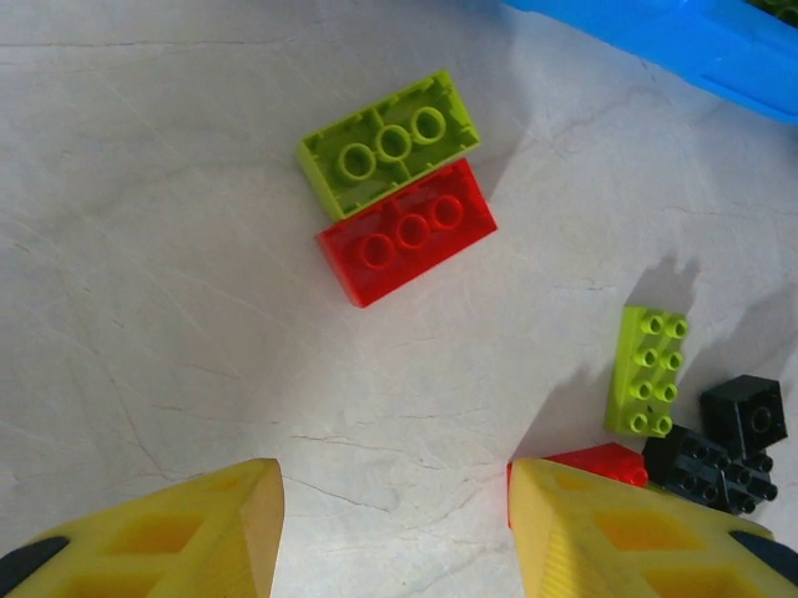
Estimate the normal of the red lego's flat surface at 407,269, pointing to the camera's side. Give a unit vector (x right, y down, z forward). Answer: [0.30, 0.01, -0.95]
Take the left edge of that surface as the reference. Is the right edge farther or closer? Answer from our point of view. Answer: farther
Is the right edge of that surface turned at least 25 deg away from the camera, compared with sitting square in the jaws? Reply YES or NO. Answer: NO
